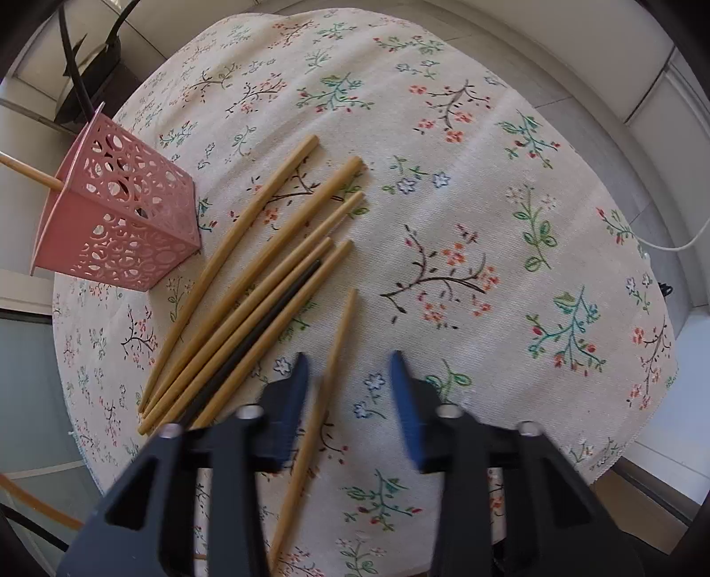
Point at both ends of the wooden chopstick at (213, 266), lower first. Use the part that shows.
(139, 412) and (316, 136)

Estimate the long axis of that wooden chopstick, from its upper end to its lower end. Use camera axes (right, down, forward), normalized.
(-0.62, 0.78, 0.04)

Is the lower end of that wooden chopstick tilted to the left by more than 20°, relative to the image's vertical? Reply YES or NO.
YES

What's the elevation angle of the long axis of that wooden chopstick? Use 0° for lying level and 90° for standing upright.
0°

